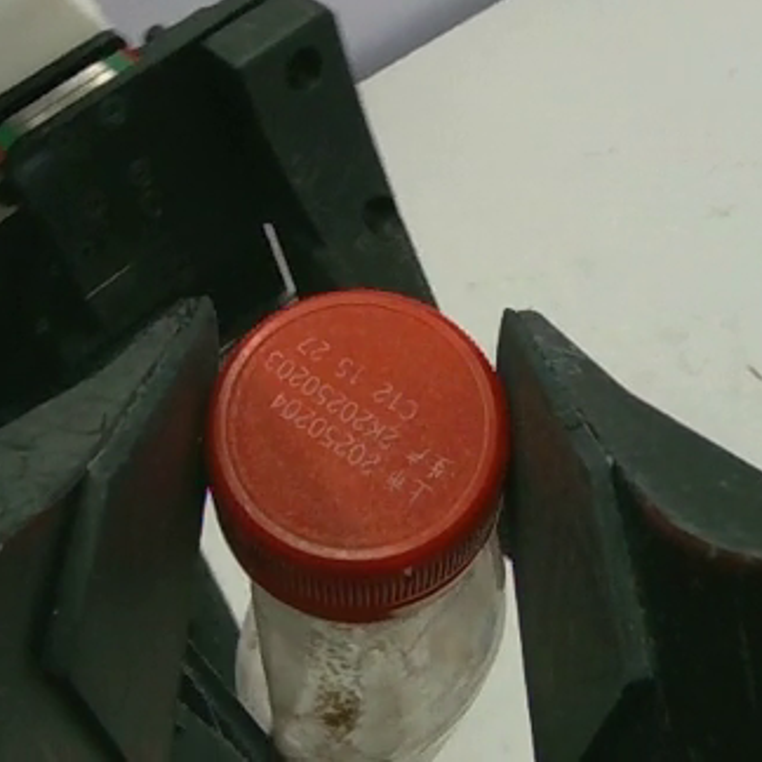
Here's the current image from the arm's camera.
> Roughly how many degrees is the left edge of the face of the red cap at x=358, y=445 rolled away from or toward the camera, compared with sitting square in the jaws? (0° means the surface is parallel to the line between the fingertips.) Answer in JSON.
{"direction": "away", "degrees": 2}
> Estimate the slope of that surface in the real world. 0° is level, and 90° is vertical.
11°
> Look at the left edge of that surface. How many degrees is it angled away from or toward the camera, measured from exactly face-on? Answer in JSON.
{"direction": "away", "degrees": 3}
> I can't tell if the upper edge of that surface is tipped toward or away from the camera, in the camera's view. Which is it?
Away
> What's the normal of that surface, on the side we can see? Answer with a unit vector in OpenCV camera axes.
(-0.02, -0.42, -0.91)
